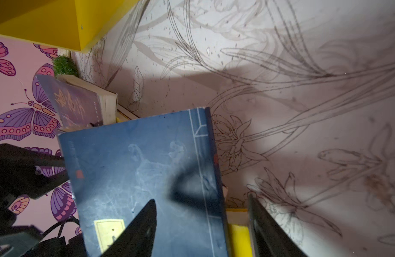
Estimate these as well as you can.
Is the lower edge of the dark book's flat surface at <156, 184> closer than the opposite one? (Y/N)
N

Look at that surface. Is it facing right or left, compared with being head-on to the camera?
Left.

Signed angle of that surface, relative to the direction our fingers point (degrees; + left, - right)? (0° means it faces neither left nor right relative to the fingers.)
20

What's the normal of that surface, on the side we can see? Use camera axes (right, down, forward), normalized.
x=-0.34, y=0.14, z=-0.93

